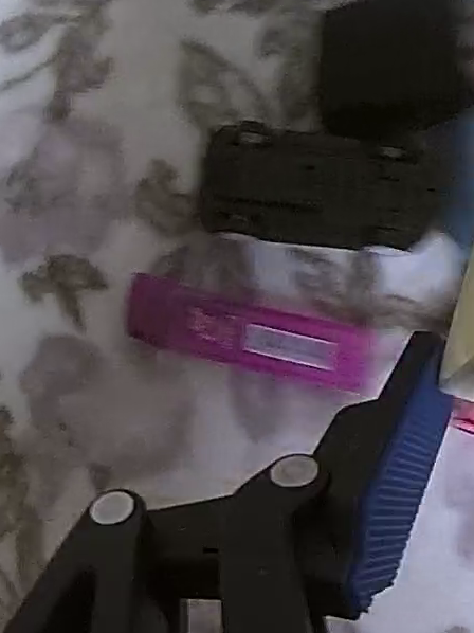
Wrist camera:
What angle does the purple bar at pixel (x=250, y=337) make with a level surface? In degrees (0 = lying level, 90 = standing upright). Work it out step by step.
Ends: right (x=375, y=365); left (x=127, y=303)
Axis, left to right (right, down, forward): (0.96, 0.21, -0.18)
Up: (-0.22, -0.11, -0.97)
Result: 4 degrees
